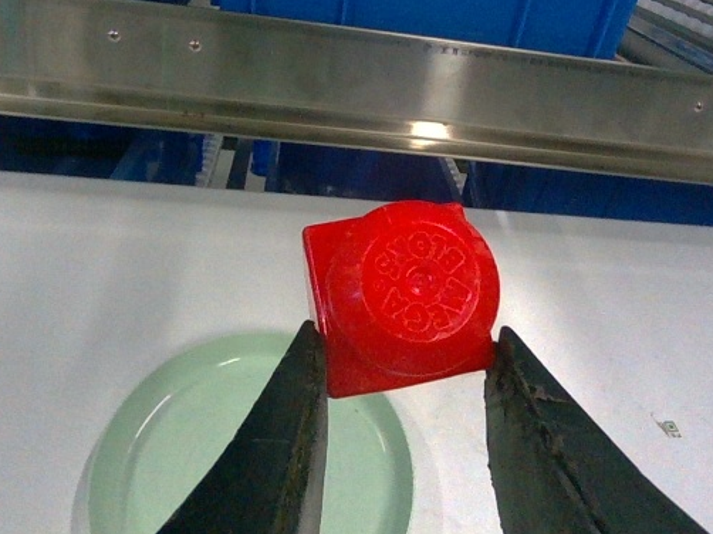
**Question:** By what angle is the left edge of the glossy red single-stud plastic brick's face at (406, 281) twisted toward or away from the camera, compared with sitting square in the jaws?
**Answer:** toward the camera by 5 degrees

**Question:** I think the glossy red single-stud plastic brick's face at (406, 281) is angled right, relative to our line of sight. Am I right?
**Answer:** yep

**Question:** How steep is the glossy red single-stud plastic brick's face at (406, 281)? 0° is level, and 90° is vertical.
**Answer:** 23 degrees

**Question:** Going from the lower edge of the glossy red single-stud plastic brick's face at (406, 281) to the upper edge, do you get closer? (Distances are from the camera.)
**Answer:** nope

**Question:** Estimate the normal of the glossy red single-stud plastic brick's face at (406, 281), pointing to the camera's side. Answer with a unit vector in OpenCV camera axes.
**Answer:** x=0.10, y=-0.35, z=-0.93

